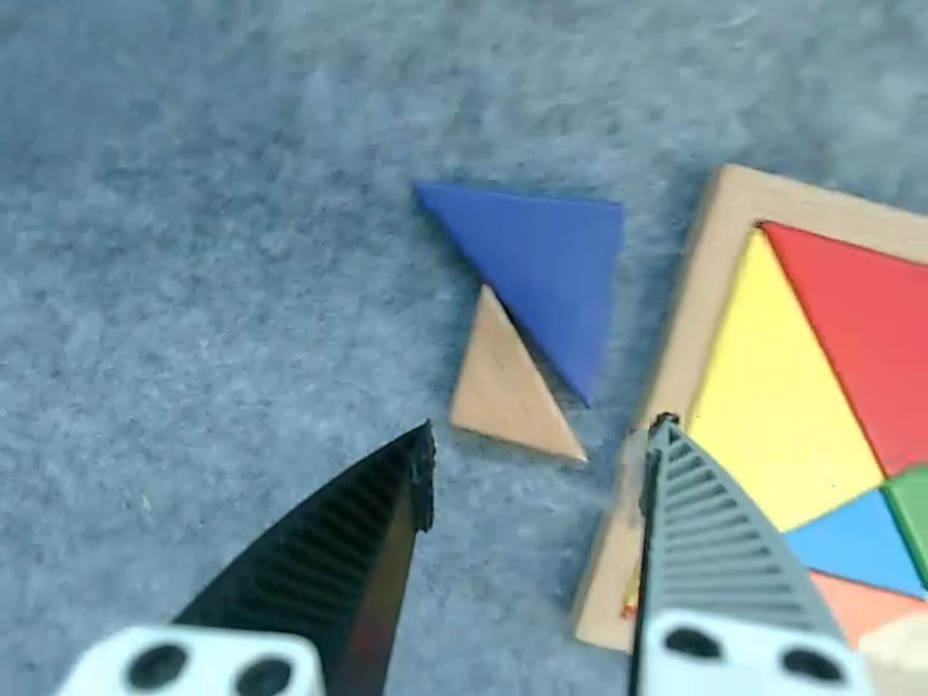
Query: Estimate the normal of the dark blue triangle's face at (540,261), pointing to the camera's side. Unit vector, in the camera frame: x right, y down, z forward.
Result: x=0.04, y=0.19, z=-0.98
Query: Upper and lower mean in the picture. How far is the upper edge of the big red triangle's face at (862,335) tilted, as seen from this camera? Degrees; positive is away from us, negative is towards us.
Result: -12
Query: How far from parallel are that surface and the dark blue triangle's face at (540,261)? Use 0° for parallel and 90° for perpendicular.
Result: 0 degrees
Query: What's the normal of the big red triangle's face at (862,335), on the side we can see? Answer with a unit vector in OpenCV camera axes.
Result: x=0.03, y=0.19, z=-0.98
